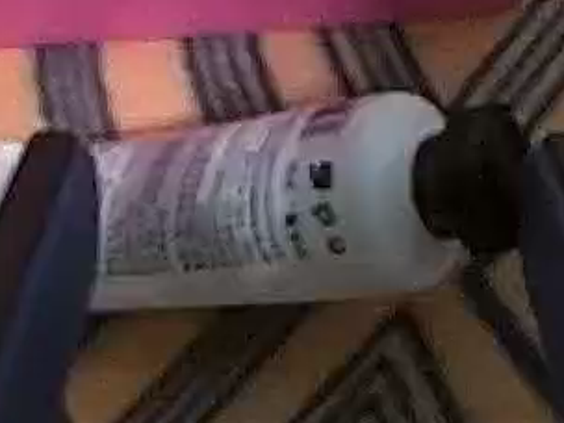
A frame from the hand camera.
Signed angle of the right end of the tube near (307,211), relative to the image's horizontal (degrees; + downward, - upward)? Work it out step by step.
Ends: right (531,180); left (81,233)
Result: -7
